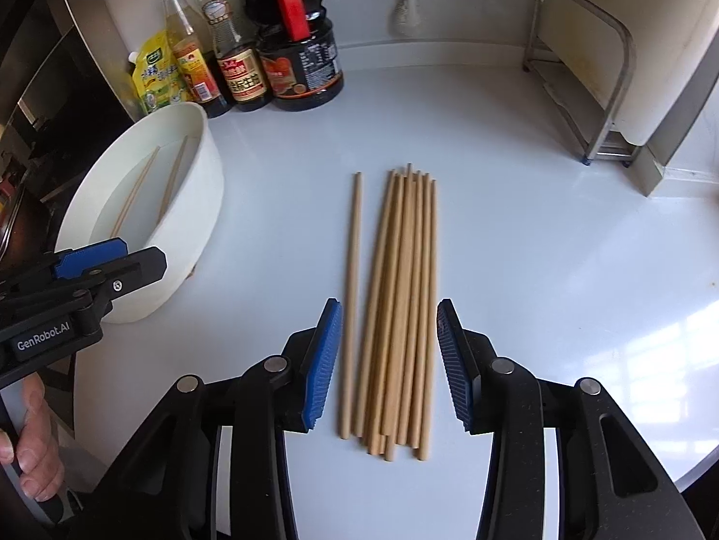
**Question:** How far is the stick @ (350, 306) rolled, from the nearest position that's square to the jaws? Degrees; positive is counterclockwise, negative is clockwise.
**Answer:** 0

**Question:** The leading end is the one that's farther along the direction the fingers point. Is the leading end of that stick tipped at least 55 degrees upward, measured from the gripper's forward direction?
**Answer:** No.

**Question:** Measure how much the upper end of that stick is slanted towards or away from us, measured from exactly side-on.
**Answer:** Away from us by 20 degrees.

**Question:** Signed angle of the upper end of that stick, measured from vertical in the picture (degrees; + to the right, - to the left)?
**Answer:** 3

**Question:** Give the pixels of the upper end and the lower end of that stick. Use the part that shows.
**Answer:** (359, 172) and (345, 439)

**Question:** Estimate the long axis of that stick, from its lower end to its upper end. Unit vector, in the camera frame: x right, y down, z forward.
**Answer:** (0.05, -0.92, 0.40)

